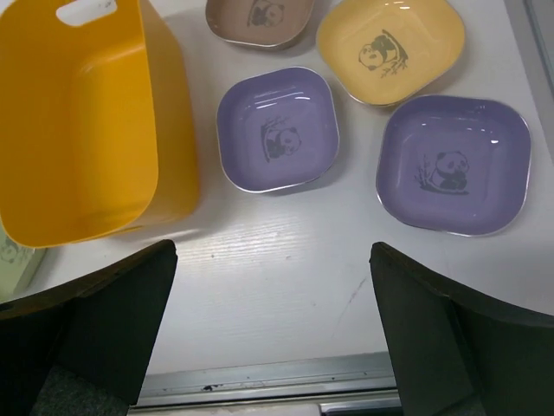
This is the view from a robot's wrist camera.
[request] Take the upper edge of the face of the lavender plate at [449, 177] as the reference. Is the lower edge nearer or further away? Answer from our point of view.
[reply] Nearer
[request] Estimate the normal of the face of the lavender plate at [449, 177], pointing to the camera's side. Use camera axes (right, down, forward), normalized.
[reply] (-0.26, -0.10, -0.96)
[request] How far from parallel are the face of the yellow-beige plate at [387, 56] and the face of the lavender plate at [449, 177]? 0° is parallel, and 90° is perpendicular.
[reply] 1 degree
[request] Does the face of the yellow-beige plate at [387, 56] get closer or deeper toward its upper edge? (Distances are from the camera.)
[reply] Deeper
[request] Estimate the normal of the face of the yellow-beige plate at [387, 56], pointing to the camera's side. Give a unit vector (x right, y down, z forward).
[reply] (-0.24, -0.10, -0.96)
